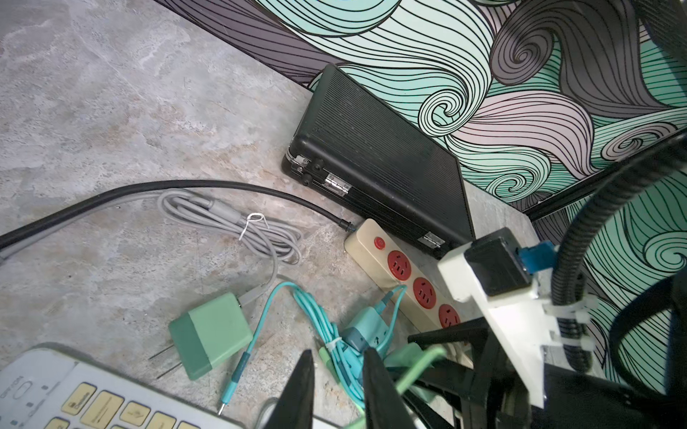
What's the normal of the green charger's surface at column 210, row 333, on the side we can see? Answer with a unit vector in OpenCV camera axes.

x=0.48, y=-0.47, z=-0.74

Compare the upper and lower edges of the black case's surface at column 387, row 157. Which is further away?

Upper.

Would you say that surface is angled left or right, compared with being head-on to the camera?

Right.

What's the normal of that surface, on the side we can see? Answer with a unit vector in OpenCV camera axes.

x=0.51, y=-0.49, z=-0.71

